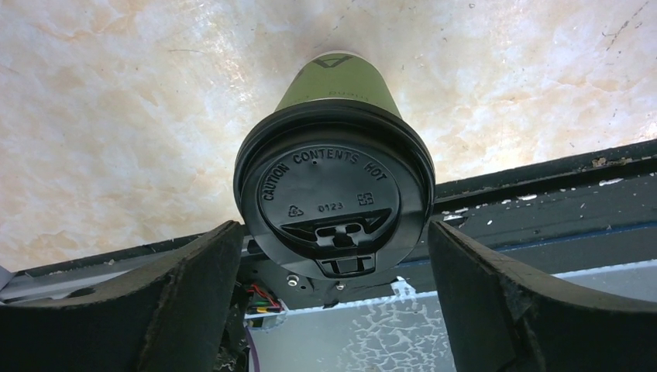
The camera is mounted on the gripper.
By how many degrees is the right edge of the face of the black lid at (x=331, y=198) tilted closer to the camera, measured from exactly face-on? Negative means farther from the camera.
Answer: 3
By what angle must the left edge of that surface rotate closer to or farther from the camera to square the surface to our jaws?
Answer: Turn it closer to the camera by 2 deg.
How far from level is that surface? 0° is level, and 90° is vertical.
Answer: 1 deg.
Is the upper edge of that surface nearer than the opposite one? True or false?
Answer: True.
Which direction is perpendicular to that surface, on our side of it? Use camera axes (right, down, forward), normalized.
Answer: [-0.05, 0.60, -0.80]
